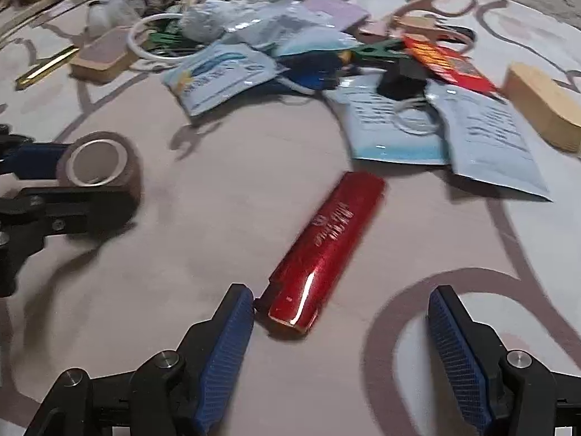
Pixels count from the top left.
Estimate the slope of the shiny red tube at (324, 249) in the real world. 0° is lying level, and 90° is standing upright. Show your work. Ends: lower (277, 327); upper (372, 171)
Axis, upper to lower (right, down, forward): [-0.51, 0.70, -0.51]
Up: [-0.03, -0.65, -0.76]
Result: 3 deg
